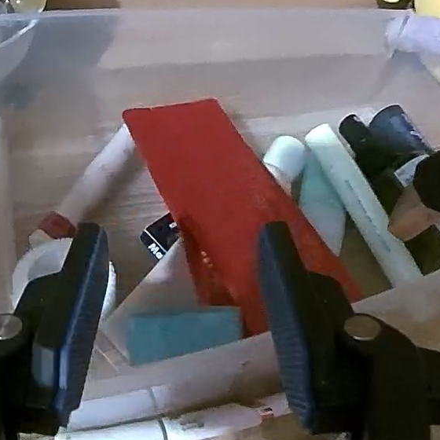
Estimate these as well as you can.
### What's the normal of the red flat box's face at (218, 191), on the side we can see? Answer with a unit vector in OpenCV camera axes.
x=0.18, y=-0.60, z=-0.78

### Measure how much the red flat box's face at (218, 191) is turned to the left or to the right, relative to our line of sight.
right by 13 degrees

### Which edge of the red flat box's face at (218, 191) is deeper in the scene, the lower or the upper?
upper

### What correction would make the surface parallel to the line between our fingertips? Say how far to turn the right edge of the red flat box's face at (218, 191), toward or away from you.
turn it toward me by 6 degrees

